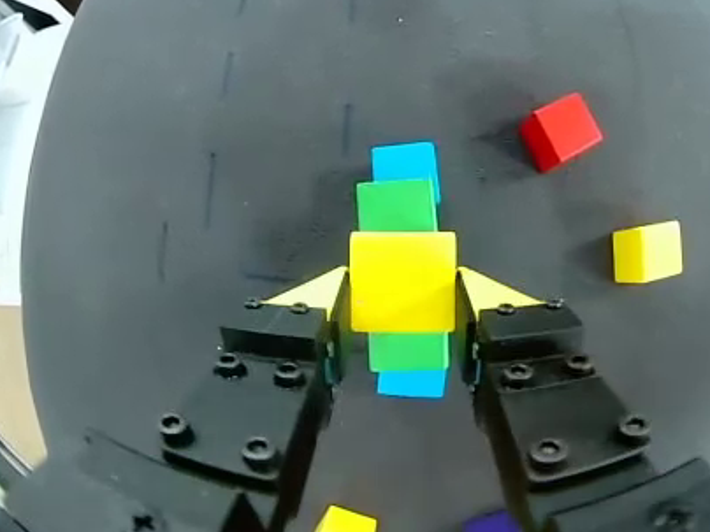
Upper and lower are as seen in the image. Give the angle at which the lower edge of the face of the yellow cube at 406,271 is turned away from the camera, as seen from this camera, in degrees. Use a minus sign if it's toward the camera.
-16
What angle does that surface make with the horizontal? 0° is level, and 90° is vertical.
19 degrees
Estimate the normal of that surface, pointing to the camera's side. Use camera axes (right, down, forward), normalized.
(-0.11, -0.29, -0.95)
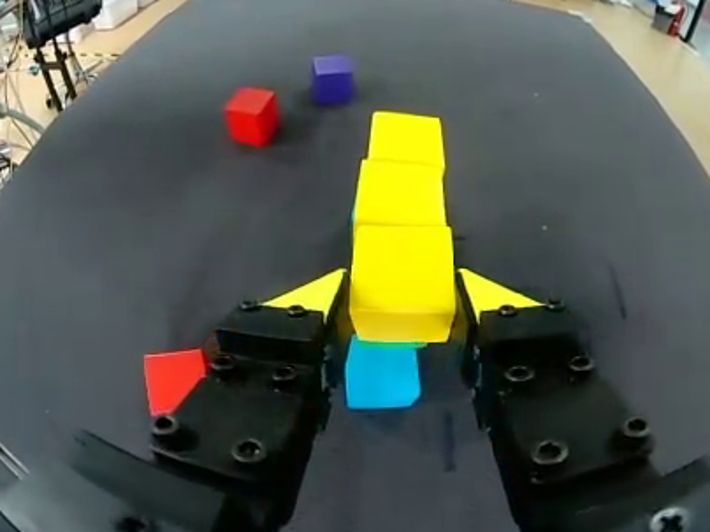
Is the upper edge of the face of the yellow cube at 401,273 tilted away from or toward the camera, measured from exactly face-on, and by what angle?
29 degrees away
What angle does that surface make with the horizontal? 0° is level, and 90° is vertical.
3 degrees
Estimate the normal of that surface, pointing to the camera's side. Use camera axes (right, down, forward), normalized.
(-0.06, -0.50, -0.86)
